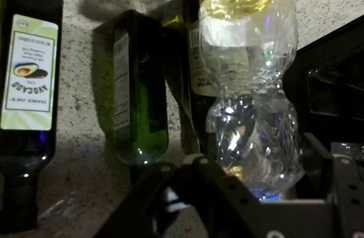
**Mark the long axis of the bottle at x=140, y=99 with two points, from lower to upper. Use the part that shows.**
x=143, y=183 and x=137, y=10

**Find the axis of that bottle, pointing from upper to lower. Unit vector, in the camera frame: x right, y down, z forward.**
(0.06, 0.98, -0.19)

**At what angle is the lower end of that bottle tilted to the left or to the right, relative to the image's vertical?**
2 degrees right

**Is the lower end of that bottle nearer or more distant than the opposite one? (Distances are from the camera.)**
nearer

